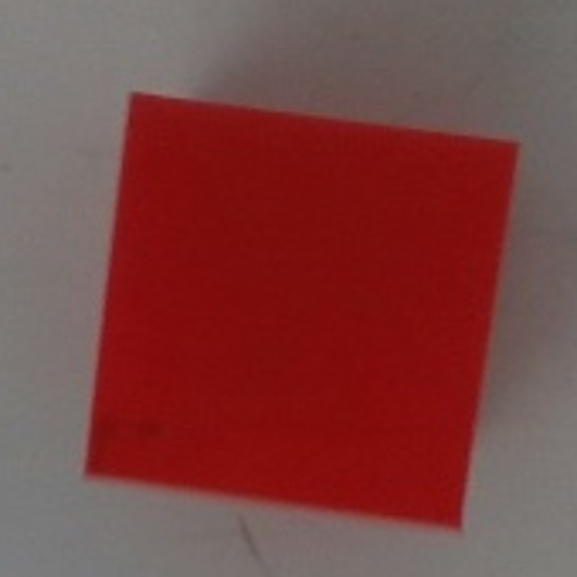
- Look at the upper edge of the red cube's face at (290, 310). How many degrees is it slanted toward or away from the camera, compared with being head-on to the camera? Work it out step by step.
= Normal (right, down, forward): (-0.03, 0.02, -1.00)
Result: toward the camera by 2 degrees
